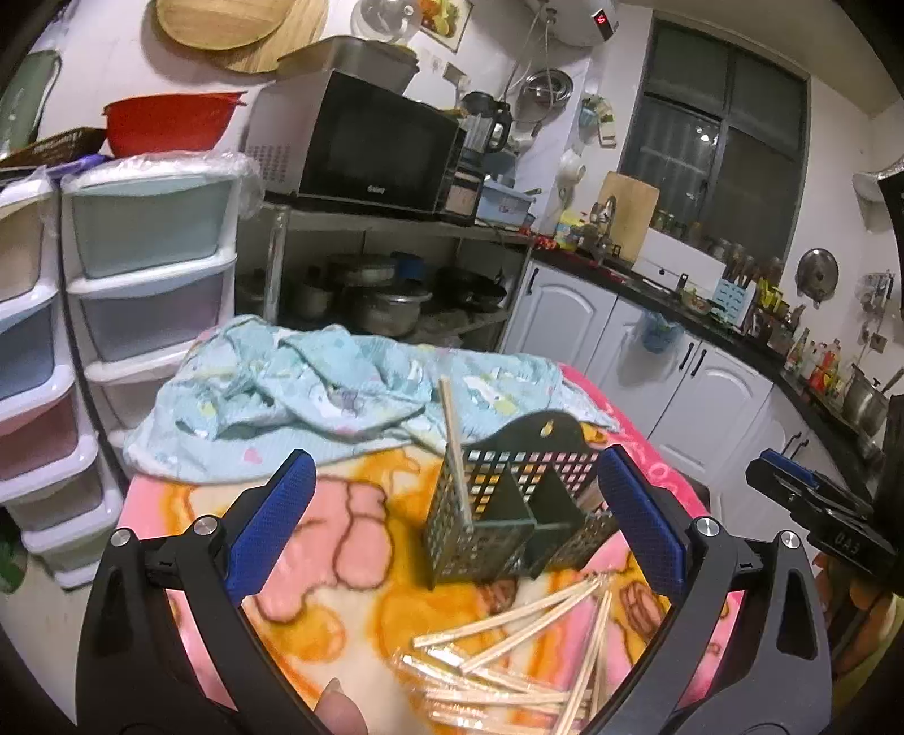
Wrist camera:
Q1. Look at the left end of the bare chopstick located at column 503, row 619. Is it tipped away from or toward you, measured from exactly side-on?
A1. Toward

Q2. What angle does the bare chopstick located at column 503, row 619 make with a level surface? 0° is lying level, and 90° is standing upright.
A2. 0 deg

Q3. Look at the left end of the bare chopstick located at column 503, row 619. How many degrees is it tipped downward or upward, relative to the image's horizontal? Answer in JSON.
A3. {"direction": "down", "degrees": 19}

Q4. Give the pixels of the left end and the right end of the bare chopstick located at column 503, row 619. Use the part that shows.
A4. column 411, row 644 and column 591, row 581

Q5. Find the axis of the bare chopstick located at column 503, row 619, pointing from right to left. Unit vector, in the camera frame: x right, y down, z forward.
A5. (-0.90, -0.04, -0.44)

